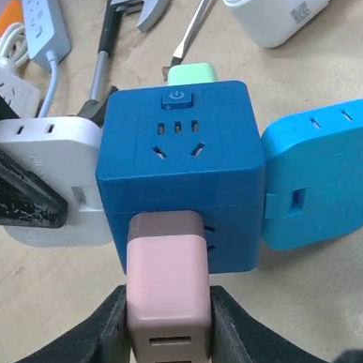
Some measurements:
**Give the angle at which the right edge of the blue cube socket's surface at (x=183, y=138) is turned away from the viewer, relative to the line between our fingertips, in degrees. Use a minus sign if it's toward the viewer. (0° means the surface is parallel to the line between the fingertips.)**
-5

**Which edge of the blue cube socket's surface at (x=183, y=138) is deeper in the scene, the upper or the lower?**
Upper

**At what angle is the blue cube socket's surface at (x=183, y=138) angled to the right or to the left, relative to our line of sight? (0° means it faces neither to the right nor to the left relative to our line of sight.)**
Left by 7°

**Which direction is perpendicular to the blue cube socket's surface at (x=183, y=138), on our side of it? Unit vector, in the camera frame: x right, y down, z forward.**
(-0.07, -0.73, -0.68)

